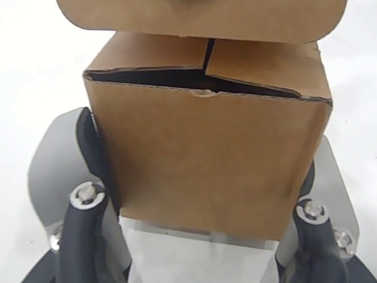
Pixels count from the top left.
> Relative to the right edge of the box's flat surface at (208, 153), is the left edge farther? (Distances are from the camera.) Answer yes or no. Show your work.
Normal (right, down, forward): [-0.20, 0.62, -0.76]
Result: Yes
